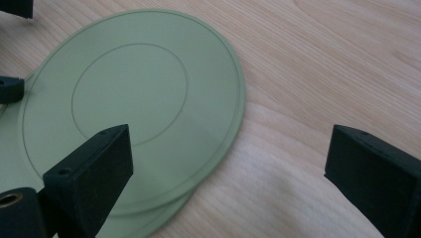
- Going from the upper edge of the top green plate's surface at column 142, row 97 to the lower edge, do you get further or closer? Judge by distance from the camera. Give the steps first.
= Normal (right, down, forward): [-0.04, -0.37, -0.93]
Result: closer
